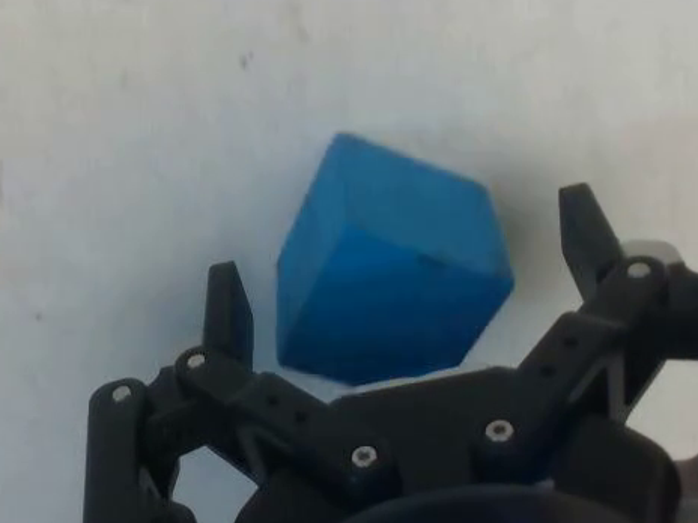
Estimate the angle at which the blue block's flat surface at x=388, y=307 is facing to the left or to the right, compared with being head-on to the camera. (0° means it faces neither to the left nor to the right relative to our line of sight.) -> 8° right
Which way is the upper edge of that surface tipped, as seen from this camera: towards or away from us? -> towards
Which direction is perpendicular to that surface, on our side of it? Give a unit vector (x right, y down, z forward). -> (0.07, 0.55, -0.83)
